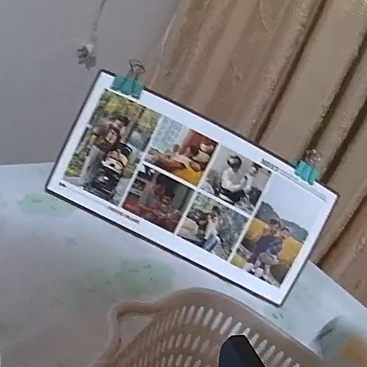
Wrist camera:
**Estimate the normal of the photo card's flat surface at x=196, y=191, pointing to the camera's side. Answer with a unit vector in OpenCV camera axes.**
[0.07, 0.03, -1.00]

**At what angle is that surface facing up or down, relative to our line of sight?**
3° down

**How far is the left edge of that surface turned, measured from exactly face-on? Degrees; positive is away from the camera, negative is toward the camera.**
-6

